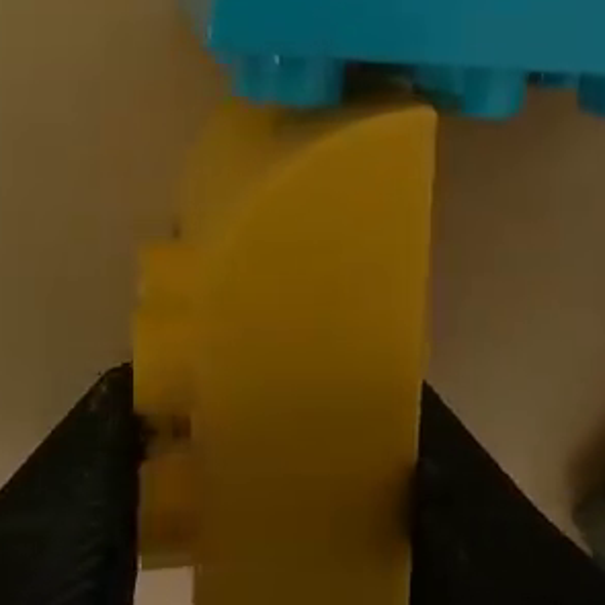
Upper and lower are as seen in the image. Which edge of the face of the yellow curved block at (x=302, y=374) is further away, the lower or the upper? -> lower
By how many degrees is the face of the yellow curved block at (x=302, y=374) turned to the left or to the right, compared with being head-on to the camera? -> 6° right
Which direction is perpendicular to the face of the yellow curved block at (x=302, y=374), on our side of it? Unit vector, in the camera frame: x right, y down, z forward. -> (0.10, 0.37, -0.92)
